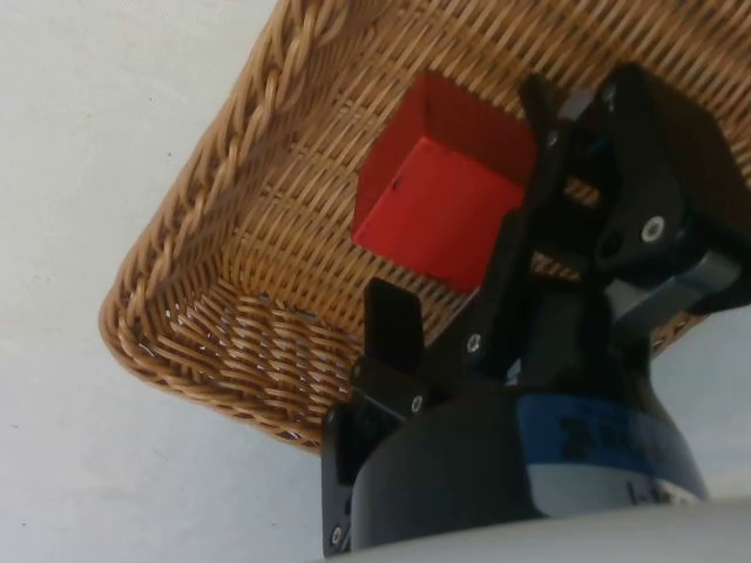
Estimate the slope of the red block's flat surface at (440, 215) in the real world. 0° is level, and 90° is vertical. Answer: 5°
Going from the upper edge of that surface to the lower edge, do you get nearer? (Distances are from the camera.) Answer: No
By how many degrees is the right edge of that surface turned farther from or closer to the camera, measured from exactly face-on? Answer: Closer by 2°
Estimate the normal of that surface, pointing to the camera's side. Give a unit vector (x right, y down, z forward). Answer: x=-0.09, y=0.68, z=-0.73
